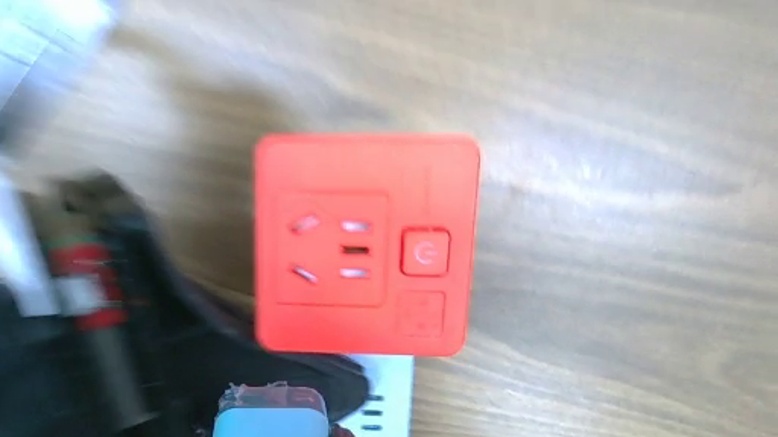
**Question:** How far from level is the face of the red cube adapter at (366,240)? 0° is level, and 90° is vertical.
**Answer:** 4°

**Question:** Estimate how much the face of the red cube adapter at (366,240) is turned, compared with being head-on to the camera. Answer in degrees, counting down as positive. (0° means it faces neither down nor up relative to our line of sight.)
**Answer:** 8

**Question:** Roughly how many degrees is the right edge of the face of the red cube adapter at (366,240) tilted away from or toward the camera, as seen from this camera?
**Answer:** away from the camera by 1°

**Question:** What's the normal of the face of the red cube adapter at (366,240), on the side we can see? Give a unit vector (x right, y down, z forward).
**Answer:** [0.05, 0.10, -0.99]

